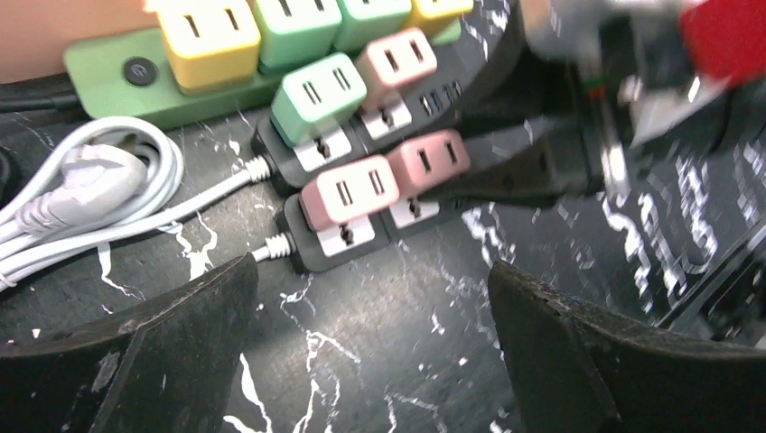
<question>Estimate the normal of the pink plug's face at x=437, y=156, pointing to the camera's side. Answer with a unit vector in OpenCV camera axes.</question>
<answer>x=0.33, y=-0.14, z=-0.93</answer>
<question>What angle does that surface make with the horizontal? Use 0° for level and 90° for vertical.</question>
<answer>3°</answer>
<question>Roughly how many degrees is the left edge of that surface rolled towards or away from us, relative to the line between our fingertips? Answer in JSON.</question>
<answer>{"direction": "towards", "degrees": 18}</answer>
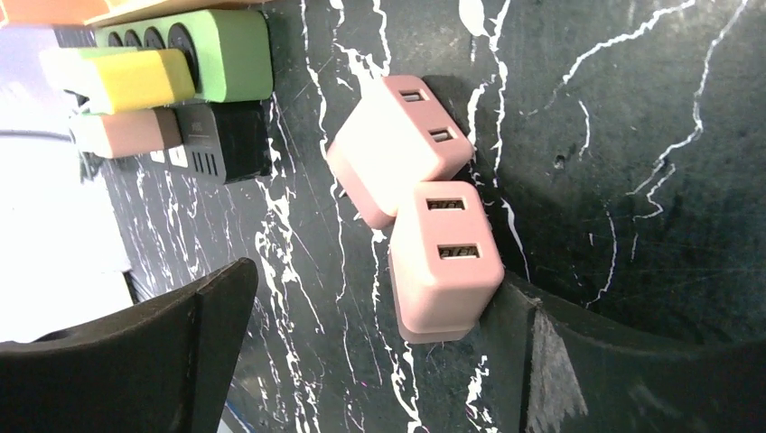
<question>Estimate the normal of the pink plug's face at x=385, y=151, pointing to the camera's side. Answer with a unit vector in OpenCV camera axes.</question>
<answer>x=-0.65, y=0.15, z=-0.75</answer>
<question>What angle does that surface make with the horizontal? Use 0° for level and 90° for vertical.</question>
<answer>9°</answer>
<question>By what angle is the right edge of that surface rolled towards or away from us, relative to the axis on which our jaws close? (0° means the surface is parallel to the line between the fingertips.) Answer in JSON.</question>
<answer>{"direction": "towards", "degrees": 41}</answer>
